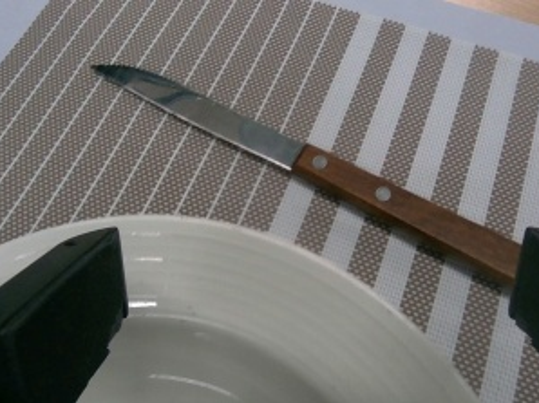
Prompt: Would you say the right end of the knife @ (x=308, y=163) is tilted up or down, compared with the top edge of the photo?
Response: Down.

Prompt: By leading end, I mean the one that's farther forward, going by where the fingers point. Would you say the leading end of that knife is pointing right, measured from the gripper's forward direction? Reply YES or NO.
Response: NO

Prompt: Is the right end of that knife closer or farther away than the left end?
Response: Closer.

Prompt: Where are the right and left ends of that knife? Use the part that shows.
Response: (x=522, y=267) and (x=95, y=61)

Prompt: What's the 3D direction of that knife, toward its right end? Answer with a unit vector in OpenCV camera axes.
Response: [0.84, 0.44, -0.31]

